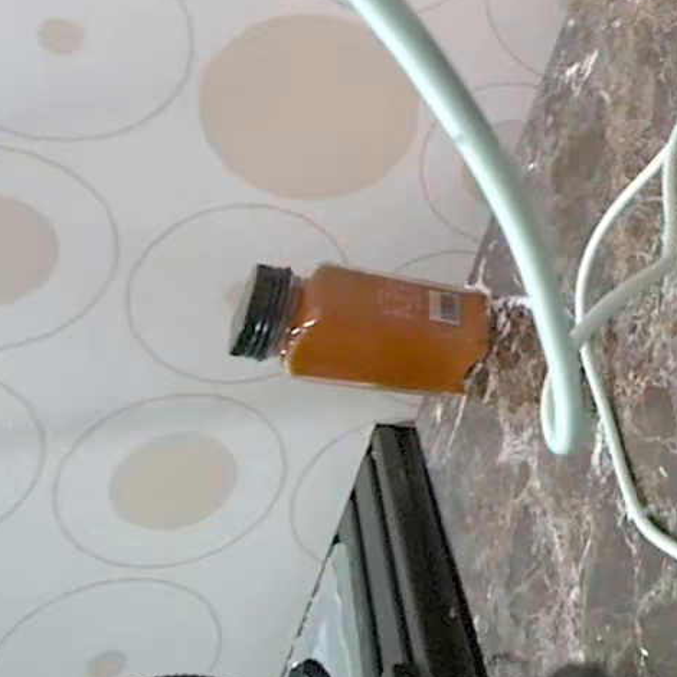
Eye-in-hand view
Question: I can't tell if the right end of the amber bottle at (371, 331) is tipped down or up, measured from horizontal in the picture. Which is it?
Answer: down

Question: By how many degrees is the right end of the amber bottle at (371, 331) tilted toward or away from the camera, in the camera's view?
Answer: 11° away

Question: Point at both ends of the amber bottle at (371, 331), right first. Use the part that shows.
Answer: (486, 352) and (242, 309)

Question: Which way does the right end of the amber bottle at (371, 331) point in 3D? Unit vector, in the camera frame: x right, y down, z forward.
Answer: x=0.96, y=0.23, z=0.16

